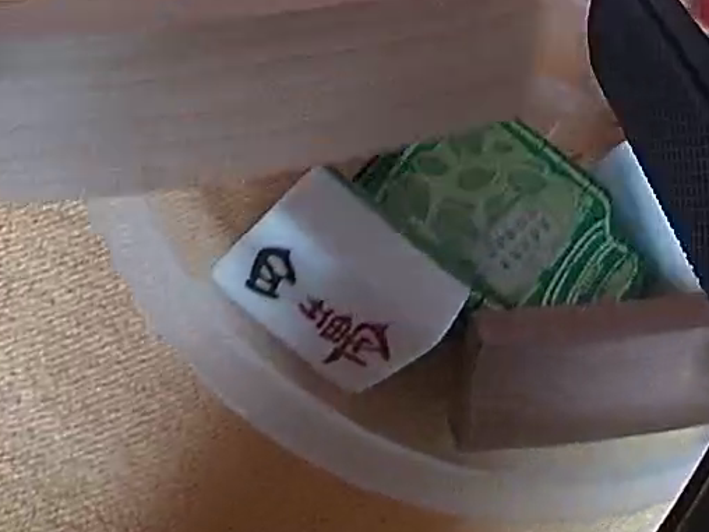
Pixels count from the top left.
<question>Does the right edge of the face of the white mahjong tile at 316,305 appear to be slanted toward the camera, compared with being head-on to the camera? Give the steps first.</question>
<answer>Normal (right, down, forward): x=-0.40, y=0.50, z=-0.77
Result: yes</answer>
